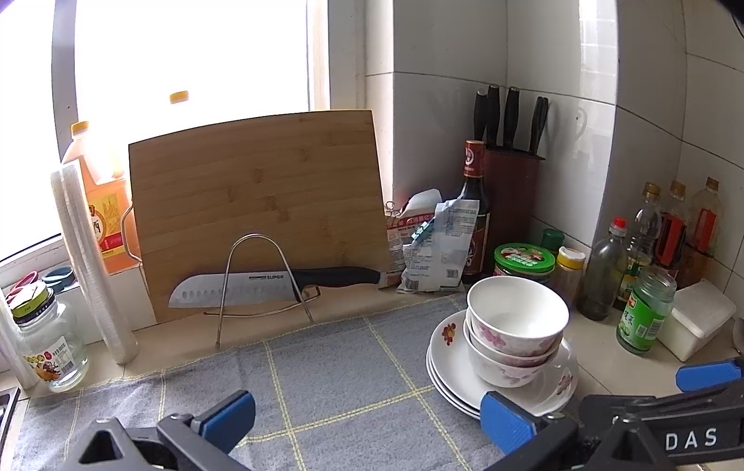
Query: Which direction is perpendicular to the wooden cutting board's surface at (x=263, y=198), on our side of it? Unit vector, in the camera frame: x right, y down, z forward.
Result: x=0.39, y=0.02, z=-0.92
